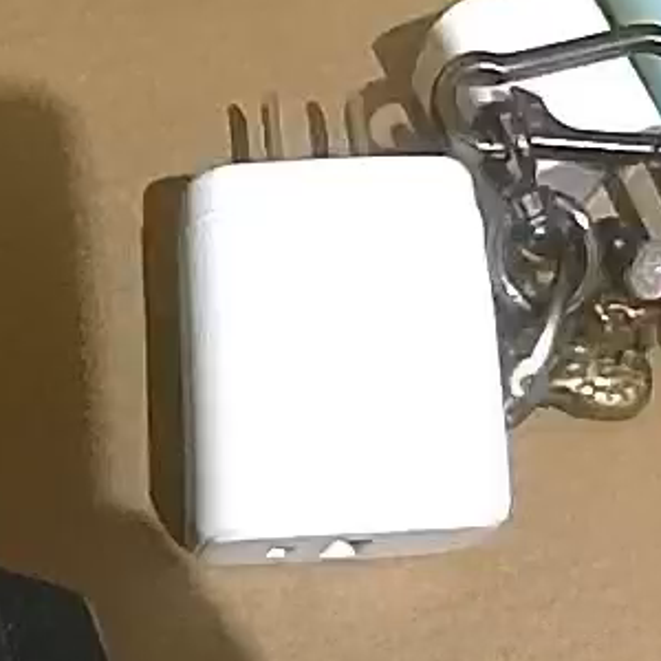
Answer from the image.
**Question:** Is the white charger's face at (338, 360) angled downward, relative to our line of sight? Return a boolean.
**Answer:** false

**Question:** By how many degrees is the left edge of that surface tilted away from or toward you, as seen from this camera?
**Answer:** toward me by 12°

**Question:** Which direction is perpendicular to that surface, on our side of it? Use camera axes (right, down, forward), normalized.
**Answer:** x=0.19, y=-0.28, z=-0.94

